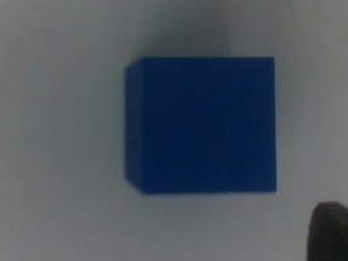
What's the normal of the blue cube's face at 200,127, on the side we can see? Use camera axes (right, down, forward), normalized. (0.19, -0.01, -0.98)
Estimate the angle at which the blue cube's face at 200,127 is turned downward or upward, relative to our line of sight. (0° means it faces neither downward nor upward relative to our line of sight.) upward by 1 degree
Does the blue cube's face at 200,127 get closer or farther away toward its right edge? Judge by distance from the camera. farther away
